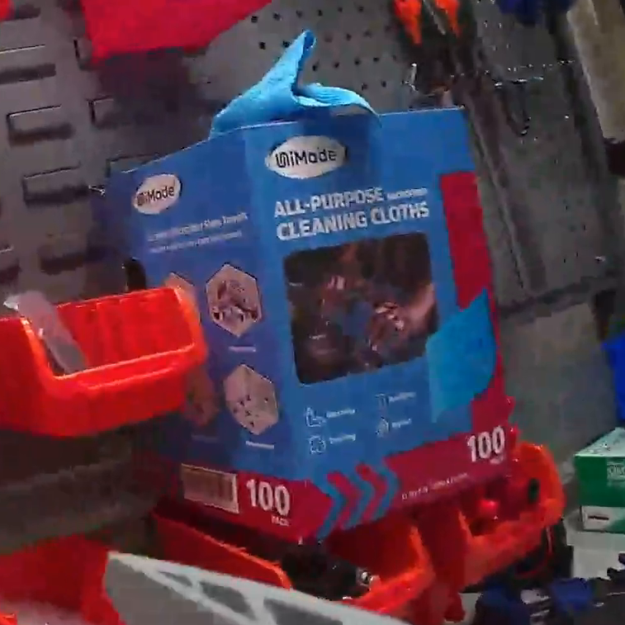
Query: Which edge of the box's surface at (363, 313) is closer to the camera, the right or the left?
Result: left
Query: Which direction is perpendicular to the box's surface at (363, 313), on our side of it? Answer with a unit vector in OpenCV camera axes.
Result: x=0.66, y=-0.03, z=-0.75
